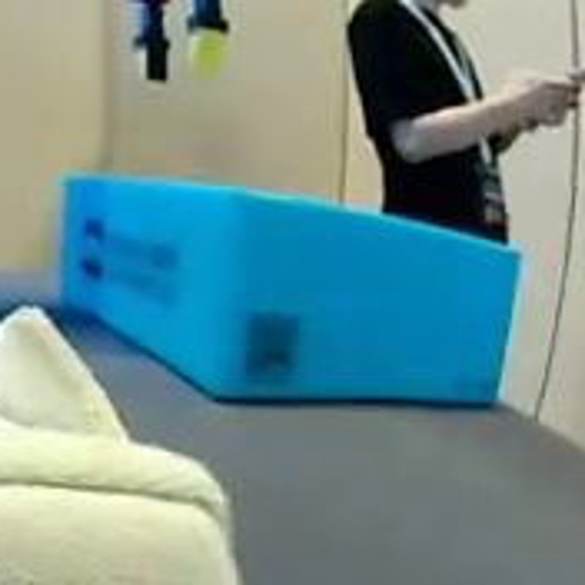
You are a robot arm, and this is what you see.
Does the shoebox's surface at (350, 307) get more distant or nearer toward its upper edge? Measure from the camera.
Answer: Nearer
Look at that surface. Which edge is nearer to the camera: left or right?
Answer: The left edge
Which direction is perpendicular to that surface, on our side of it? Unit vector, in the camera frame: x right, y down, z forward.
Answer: x=0.57, y=0.19, z=-0.80
